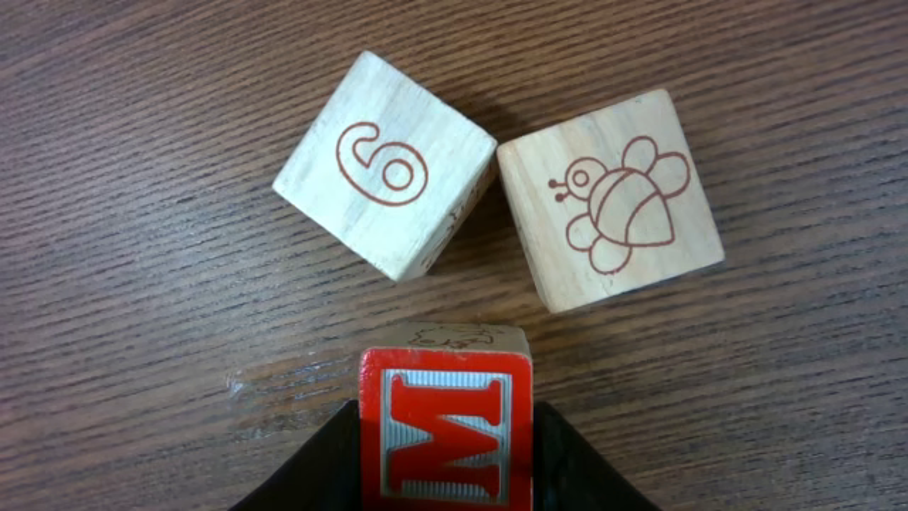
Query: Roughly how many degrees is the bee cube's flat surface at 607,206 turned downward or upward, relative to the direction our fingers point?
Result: 24° up
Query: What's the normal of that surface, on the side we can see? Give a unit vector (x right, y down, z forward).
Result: x=-0.10, y=0.01, z=-0.99
